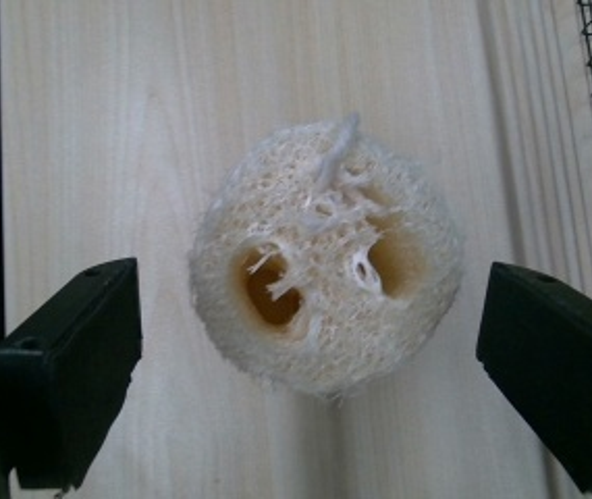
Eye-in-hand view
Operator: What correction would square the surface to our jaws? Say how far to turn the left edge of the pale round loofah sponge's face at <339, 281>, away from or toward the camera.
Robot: turn it 2 degrees toward the camera
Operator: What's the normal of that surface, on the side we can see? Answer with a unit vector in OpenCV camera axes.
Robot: (0.05, 0.05, -1.00)
